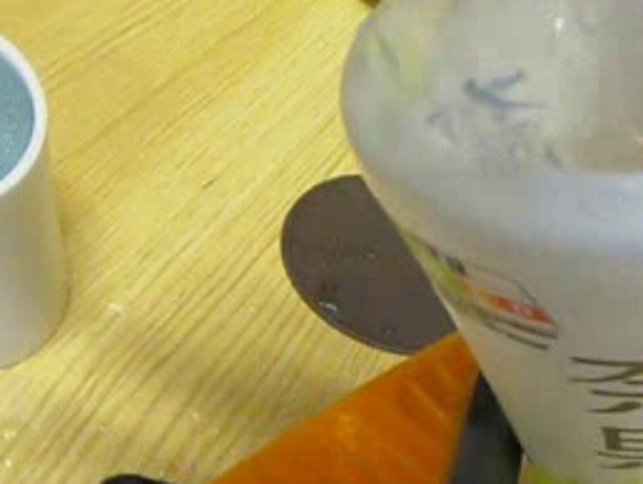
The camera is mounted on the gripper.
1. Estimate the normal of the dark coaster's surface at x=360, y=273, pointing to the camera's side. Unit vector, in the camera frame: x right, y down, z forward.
x=0.20, y=-0.53, z=-0.82
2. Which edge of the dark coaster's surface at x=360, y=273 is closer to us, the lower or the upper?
lower
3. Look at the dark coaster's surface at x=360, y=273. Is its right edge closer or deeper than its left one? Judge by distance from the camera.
deeper
